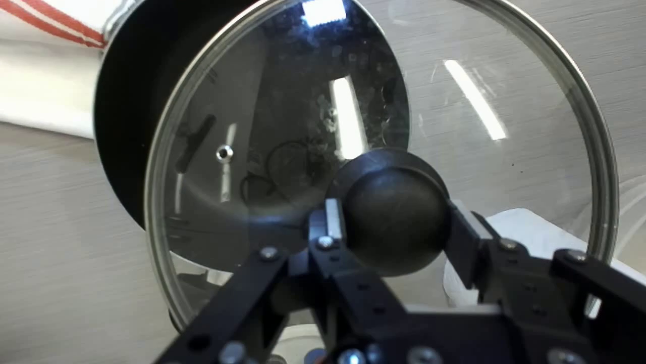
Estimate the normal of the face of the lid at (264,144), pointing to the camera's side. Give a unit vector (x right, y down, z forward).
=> (0.00, 0.08, -1.00)
